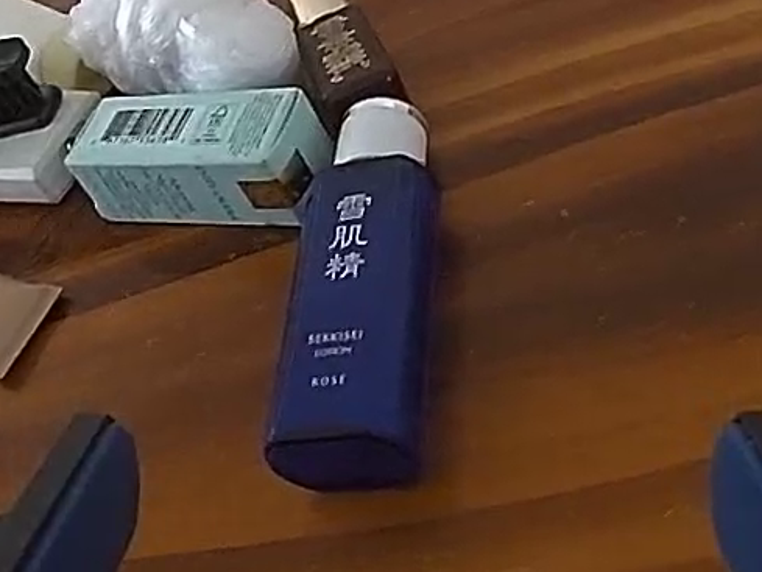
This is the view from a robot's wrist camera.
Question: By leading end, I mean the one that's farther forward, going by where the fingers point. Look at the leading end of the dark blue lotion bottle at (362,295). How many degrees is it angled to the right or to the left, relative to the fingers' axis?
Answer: Right by 4°

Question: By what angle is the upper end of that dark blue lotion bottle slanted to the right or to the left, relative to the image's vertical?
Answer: Right by 7°

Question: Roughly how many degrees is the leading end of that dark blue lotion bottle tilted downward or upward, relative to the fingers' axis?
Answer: Up by 33°

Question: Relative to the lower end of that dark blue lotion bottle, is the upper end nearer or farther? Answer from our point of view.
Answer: Farther

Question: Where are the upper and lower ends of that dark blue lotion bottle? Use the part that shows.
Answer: (385,97) and (340,493)

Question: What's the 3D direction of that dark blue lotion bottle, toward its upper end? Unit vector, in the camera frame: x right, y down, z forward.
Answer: [0.08, -0.81, 0.58]

